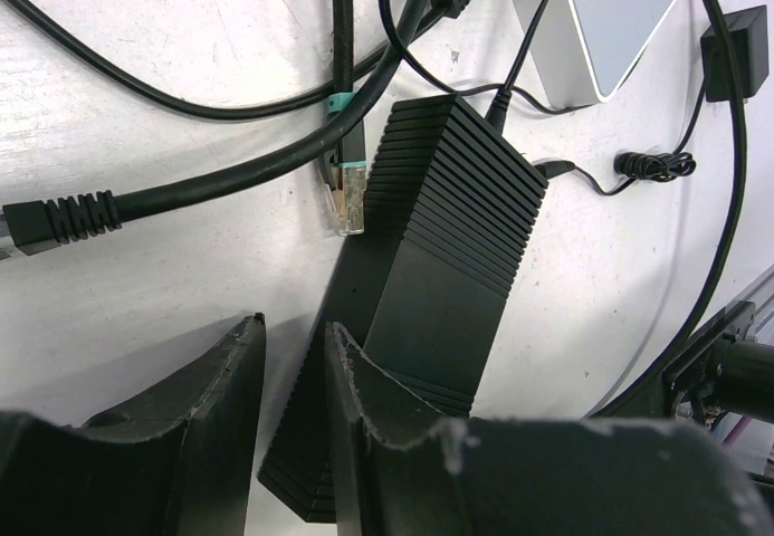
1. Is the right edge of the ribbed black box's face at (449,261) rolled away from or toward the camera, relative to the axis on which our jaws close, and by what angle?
Away by 34°
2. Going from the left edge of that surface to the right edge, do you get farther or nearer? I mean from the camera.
Farther
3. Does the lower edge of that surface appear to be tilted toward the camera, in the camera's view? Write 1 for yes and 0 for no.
0
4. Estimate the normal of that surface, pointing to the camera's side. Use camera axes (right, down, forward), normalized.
x=0.68, y=0.12, z=-0.73
